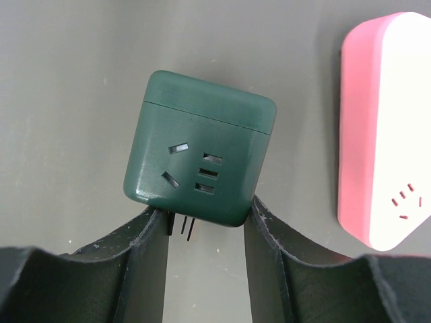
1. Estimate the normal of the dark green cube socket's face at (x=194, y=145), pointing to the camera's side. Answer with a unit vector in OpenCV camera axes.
(0.04, 0.04, -1.00)
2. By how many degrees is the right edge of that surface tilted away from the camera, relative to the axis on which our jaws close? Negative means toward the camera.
1
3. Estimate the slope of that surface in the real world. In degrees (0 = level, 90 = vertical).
6 degrees.
